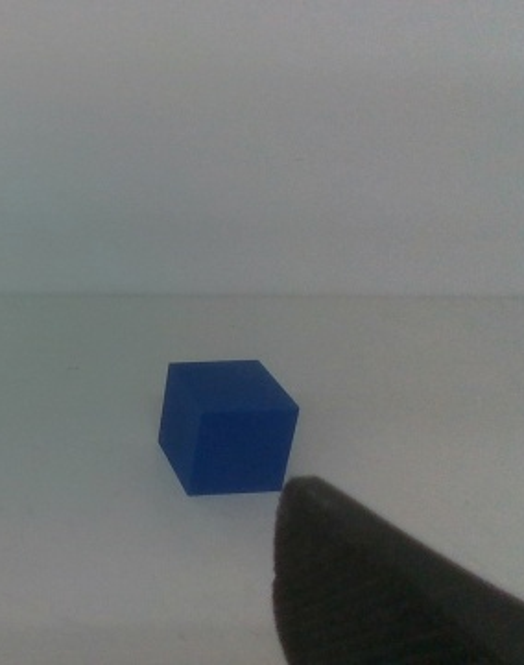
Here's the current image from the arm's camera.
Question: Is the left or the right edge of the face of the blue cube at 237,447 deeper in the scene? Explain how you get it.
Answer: Normal (right, down, forward): [0.34, 0.50, -0.80]
Result: the right edge

